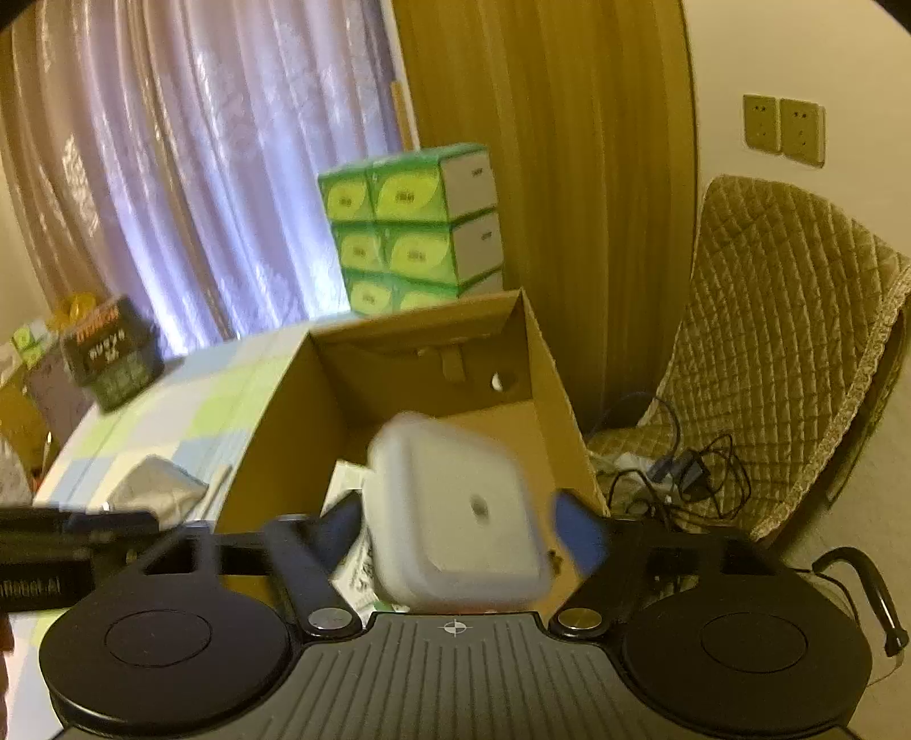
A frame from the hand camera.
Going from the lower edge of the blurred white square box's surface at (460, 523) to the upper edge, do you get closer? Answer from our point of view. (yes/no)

No

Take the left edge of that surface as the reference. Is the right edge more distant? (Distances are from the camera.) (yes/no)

Yes

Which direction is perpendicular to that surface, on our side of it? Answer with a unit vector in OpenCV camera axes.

(0.53, -0.65, -0.55)

